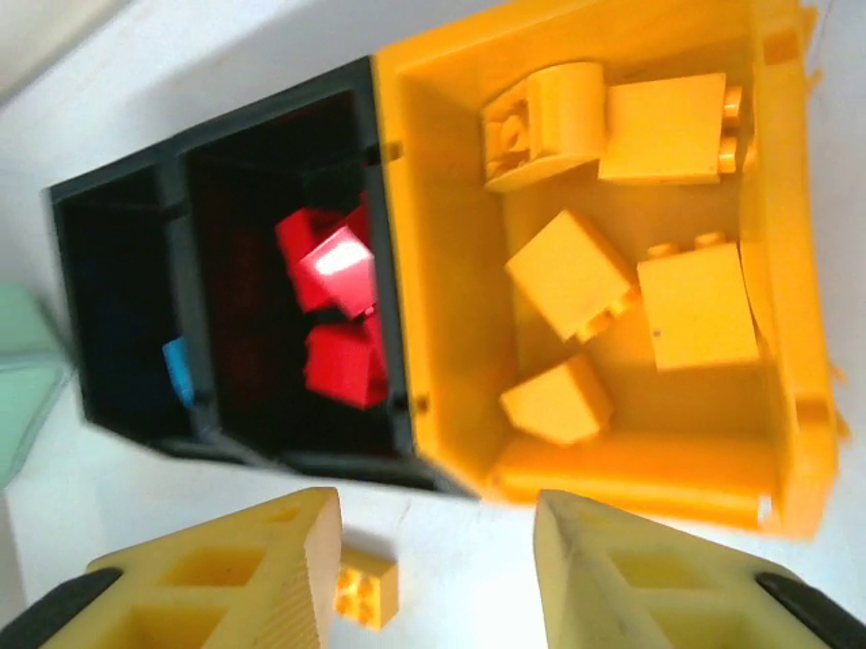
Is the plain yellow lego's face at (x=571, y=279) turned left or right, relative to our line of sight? left
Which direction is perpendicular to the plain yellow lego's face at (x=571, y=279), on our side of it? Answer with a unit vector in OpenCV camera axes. [-0.51, 0.10, -0.85]
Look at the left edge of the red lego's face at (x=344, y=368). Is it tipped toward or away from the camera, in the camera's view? away from the camera
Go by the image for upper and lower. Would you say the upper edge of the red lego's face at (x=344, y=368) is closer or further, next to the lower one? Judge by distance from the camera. closer
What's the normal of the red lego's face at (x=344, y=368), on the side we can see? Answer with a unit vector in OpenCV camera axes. [-0.50, 0.12, -0.86]
